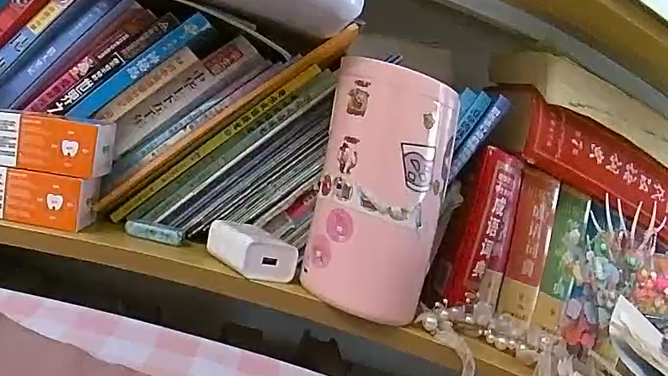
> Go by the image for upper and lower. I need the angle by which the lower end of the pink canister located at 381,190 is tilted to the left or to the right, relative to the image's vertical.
Left by 9°
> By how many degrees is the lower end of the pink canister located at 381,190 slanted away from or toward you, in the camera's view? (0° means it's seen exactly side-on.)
Away by 1°
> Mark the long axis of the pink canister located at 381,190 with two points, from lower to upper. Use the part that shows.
356,315 and 396,64
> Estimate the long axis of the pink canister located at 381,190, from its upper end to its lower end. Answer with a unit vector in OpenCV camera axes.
(-0.21, 0.98, 0.03)
